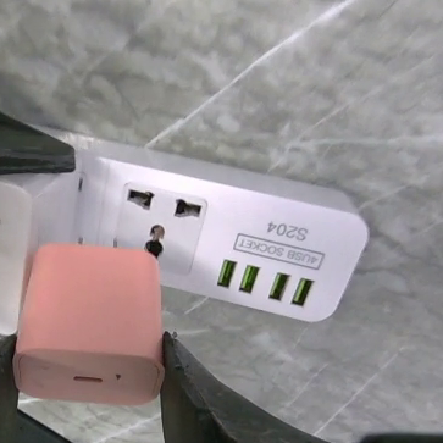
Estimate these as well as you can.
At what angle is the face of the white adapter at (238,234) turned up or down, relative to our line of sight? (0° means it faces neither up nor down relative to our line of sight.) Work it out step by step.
Normal (right, down, forward): x=0.01, y=0.33, z=-0.94
Result: 21° down

